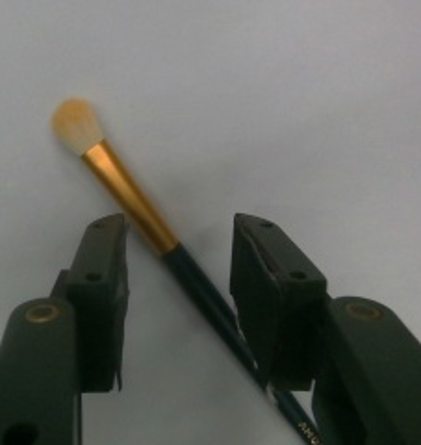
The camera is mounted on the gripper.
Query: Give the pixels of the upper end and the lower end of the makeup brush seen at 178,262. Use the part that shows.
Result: 62,103 and 309,443
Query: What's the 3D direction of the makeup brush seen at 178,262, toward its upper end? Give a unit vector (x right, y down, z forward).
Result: x=-0.53, y=-0.79, z=-0.30
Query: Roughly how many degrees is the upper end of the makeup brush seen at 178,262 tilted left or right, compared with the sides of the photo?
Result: 36° left.
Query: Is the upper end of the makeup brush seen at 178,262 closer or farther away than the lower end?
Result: Closer.
